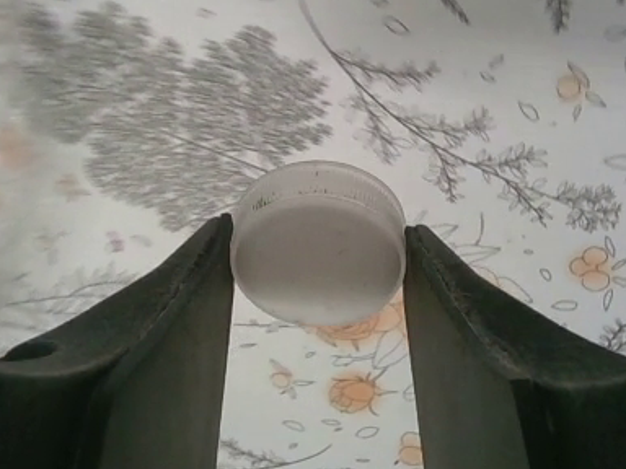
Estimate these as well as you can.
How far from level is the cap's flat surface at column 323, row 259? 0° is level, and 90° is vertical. 13 degrees
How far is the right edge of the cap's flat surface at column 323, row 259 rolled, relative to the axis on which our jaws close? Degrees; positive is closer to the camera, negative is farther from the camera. 0
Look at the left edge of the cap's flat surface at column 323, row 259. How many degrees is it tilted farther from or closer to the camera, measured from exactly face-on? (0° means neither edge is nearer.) 0 degrees
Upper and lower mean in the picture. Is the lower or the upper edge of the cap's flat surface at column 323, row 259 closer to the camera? the upper edge
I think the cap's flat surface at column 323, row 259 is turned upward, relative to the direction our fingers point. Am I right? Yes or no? yes
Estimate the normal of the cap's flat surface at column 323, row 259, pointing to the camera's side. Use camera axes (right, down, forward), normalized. [-0.02, 0.61, -0.79]
